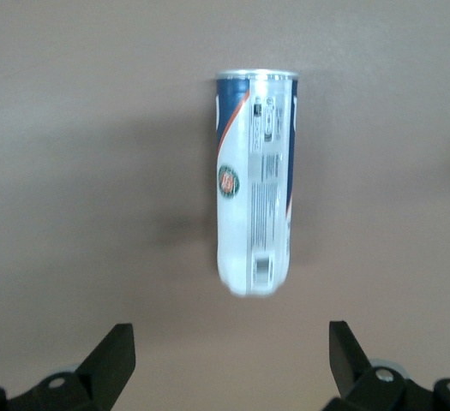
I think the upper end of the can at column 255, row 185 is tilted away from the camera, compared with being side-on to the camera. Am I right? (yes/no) No
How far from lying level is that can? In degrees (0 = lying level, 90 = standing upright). 0 degrees
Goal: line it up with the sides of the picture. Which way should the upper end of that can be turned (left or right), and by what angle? Turn it left by 2 degrees
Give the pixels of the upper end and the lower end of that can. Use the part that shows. column 260, row 69 and column 251, row 296
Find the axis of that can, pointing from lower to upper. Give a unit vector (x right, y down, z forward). x=0.01, y=-0.95, z=-0.31
